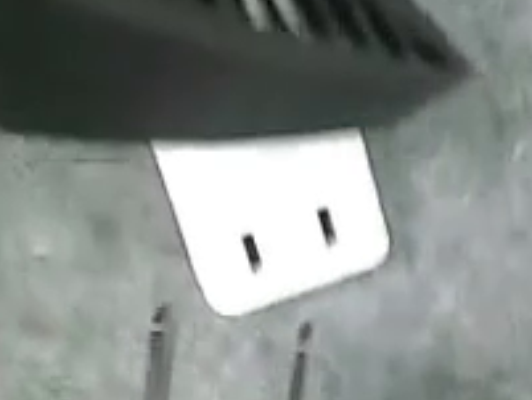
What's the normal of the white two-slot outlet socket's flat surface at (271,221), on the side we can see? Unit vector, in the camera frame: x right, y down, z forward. [0.16, 0.28, -0.95]
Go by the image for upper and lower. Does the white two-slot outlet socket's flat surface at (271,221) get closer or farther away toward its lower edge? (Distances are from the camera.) Farther away.
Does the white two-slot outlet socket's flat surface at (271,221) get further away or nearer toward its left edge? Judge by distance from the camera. Nearer.
